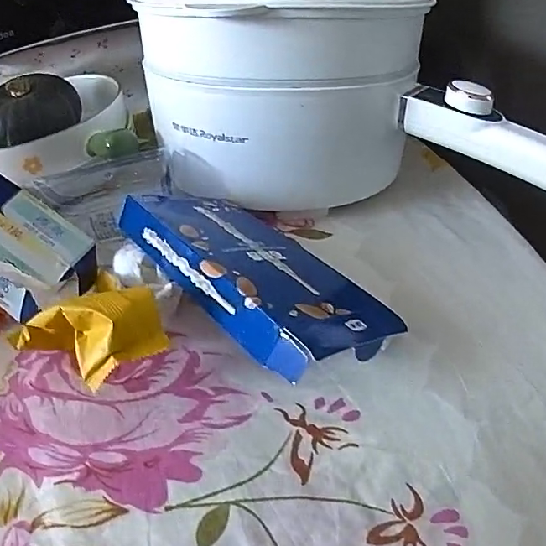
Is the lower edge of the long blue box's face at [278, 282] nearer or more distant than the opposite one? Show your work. Normal (right, down, forward): [0.31, -0.85, -0.42]
Result: nearer
